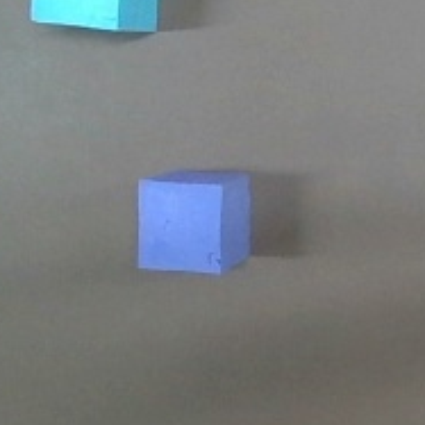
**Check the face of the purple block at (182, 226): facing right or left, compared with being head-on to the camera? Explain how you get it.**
Normal (right, down, forward): x=-0.36, y=0.14, z=-0.92
Result: Left

